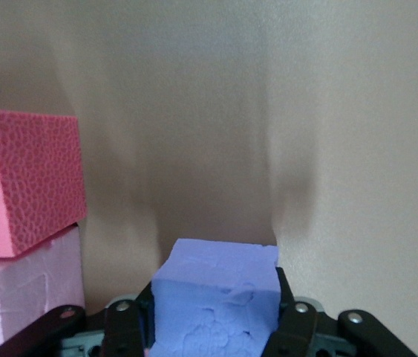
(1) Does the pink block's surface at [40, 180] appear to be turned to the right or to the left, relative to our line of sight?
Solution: Right.
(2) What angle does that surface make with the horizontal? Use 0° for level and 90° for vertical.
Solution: 89°.
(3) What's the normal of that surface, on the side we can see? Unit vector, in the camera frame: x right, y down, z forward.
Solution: x=0.99, y=-0.02, z=-0.13
